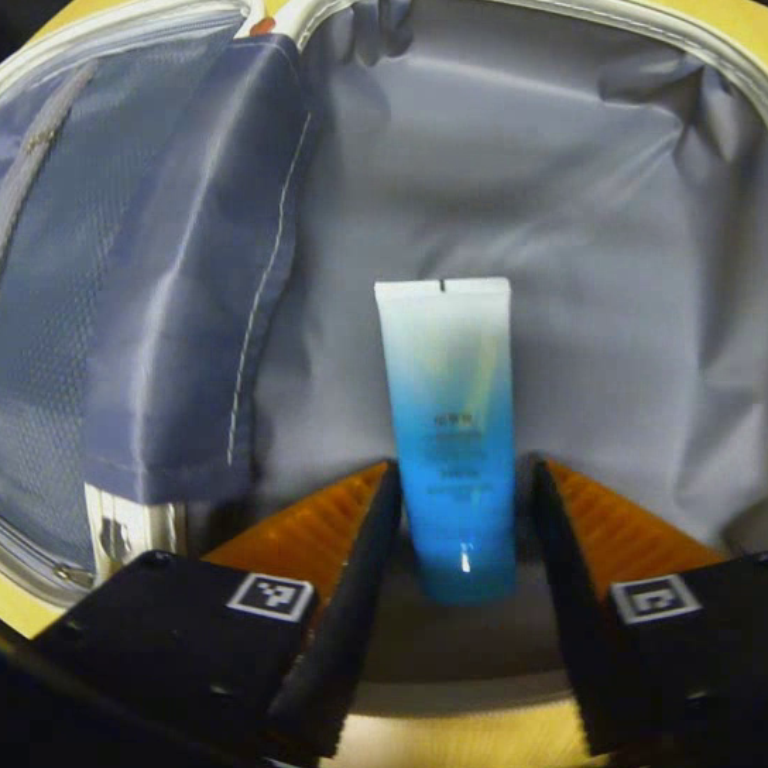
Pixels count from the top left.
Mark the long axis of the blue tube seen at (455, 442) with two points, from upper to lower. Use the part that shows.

(437, 279) and (479, 603)

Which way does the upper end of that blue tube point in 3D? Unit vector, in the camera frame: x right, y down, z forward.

(-0.11, -0.97, -0.23)

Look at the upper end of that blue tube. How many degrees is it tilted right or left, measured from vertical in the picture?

7° left

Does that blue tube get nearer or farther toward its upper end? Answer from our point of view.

nearer

